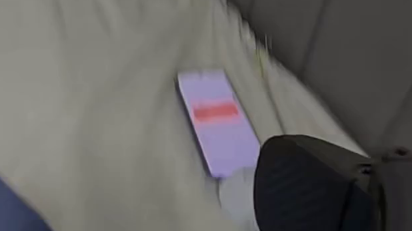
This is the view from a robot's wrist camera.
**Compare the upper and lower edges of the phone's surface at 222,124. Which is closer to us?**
Lower

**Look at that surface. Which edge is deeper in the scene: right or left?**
Right

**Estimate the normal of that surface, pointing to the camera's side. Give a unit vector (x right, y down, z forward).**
x=0.19, y=-0.65, z=-0.74

